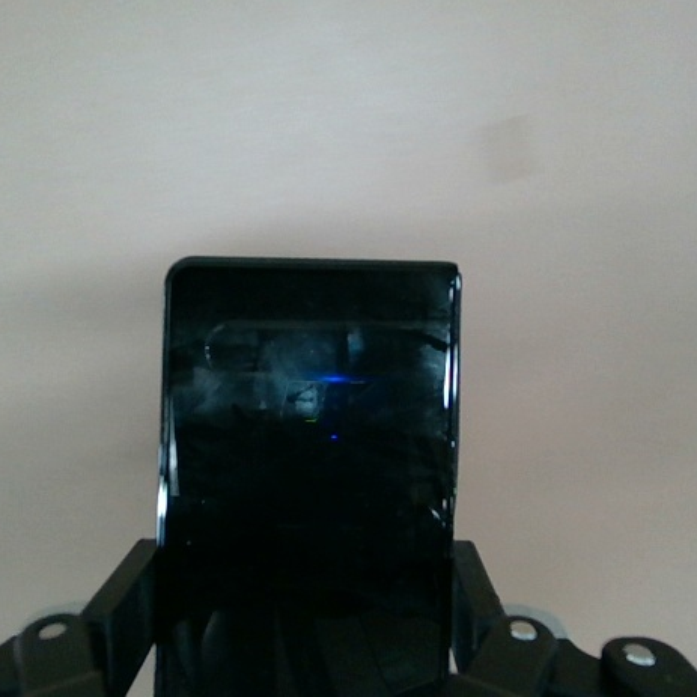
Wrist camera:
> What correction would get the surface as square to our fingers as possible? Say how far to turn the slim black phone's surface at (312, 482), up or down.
Turn it down by 5°.
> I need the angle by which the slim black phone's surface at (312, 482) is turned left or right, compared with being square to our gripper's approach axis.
Right by 3°.
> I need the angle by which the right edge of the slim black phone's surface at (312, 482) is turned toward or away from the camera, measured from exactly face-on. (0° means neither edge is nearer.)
0°.
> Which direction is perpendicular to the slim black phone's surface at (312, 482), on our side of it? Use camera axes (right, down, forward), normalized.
[0.05, 0.02, -1.00]
